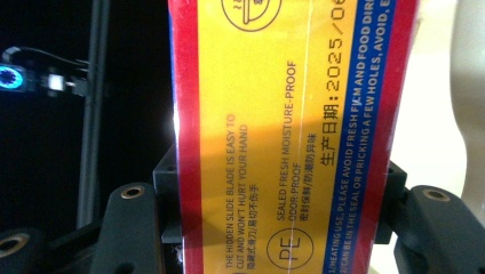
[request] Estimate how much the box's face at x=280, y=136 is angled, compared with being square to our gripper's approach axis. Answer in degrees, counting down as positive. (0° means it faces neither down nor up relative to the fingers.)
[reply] 0
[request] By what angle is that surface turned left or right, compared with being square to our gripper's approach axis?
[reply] left by 1°
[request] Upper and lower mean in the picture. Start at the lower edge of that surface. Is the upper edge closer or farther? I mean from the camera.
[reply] closer
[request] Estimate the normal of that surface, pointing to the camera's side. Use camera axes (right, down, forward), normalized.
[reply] x=-0.01, y=0.31, z=-0.95
